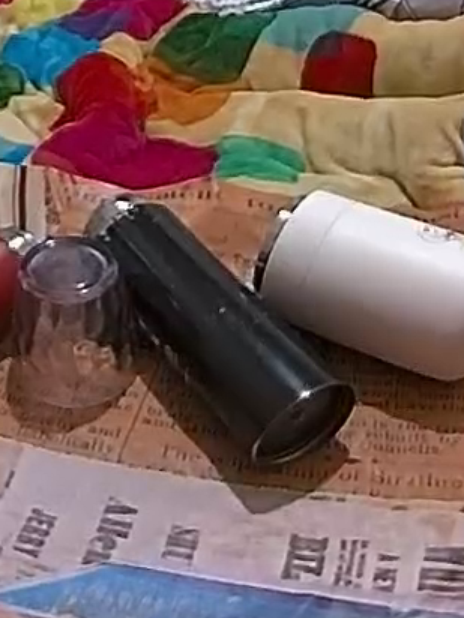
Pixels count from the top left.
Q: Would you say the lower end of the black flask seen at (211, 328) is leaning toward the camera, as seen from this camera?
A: Yes.
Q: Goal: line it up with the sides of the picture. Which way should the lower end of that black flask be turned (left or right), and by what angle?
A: Turn it 39 deg left.
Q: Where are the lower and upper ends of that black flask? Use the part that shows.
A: (317, 454) and (108, 197)
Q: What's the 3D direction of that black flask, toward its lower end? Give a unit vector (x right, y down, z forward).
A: x=0.52, y=0.64, z=-0.56
